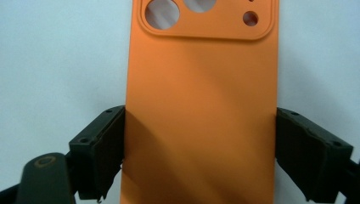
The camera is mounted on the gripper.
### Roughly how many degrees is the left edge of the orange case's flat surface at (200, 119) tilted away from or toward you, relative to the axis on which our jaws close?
2° away.

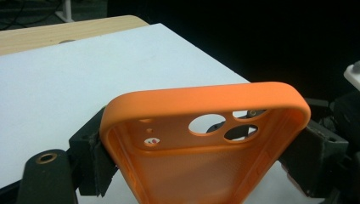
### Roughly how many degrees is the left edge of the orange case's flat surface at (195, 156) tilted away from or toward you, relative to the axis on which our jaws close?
5° toward.

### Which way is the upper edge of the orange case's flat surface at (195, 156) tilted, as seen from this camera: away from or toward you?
Toward.

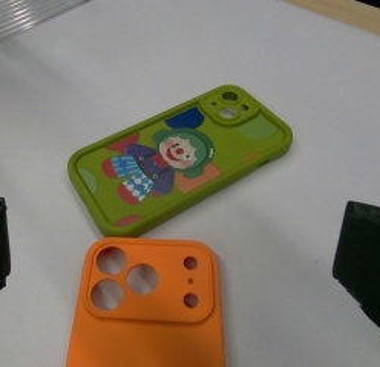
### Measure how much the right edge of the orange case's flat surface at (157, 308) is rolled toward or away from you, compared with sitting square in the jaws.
5° toward.

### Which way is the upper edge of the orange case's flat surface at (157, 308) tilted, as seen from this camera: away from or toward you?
Away.

